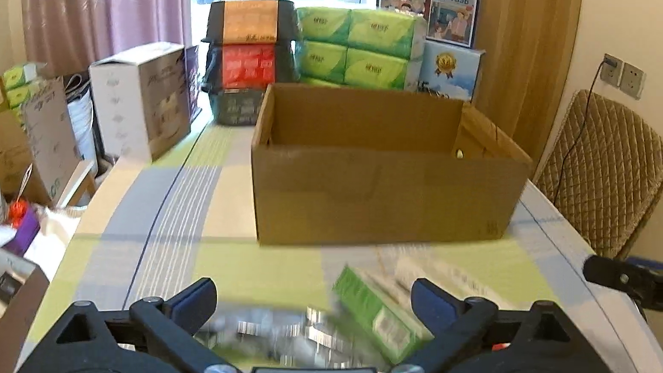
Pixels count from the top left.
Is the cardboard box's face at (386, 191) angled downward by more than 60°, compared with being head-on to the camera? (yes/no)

no

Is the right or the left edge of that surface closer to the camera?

left

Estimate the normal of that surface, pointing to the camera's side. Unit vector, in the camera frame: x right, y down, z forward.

x=0.09, y=0.58, z=-0.81

